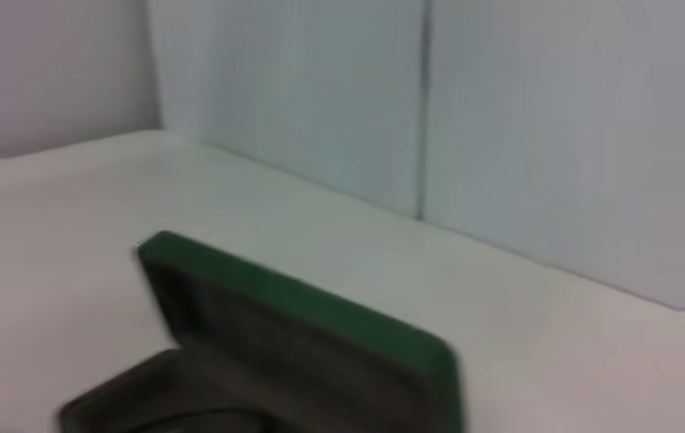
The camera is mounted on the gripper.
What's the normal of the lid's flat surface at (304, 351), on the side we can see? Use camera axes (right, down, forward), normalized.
[-0.57, 0.63, -0.53]

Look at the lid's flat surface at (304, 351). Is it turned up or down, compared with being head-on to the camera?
down

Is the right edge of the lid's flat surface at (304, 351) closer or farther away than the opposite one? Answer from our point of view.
closer

